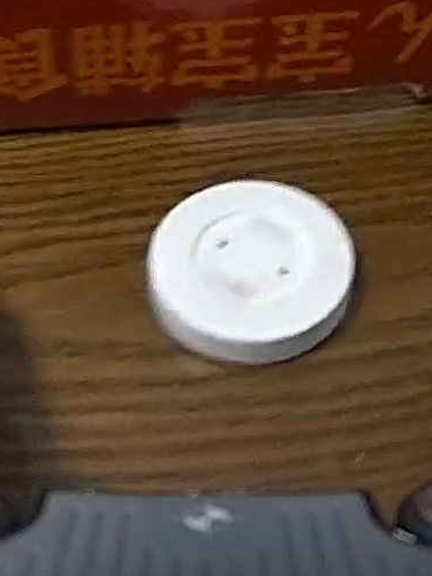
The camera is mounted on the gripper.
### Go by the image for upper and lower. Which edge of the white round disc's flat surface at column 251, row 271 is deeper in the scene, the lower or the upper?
upper

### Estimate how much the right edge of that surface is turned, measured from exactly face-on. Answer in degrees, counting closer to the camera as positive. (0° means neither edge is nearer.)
-2

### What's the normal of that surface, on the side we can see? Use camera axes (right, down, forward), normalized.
(-0.01, -0.55, -0.84)

